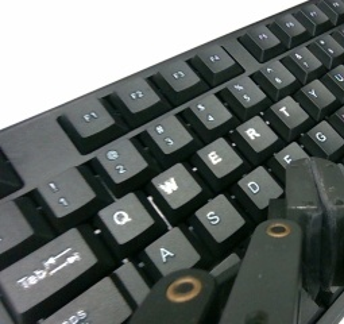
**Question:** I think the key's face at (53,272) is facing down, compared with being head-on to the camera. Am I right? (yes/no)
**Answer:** No.

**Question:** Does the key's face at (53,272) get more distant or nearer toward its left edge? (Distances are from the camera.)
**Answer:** More distant.

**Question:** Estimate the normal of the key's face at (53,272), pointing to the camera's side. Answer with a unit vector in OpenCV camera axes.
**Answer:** [-0.11, -0.43, -0.90]

